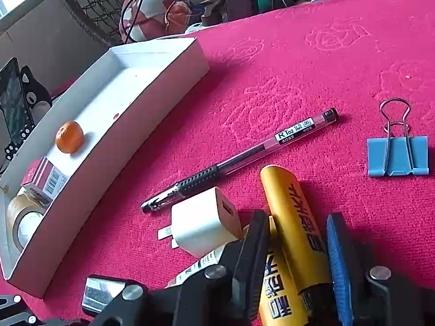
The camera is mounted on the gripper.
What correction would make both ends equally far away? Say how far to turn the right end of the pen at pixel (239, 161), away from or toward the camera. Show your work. Ends: right (336, 111); left (142, 211)
Axis, left to right (right, down, forward): (0.86, -0.45, -0.23)
Result: Turn it away from the camera by 11 deg
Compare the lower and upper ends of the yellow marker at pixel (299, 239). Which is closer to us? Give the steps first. Ends: upper (275, 163); lower (323, 315)
Axis, lower to upper (right, down, forward): (-0.07, -0.73, 0.68)
Result: The lower end
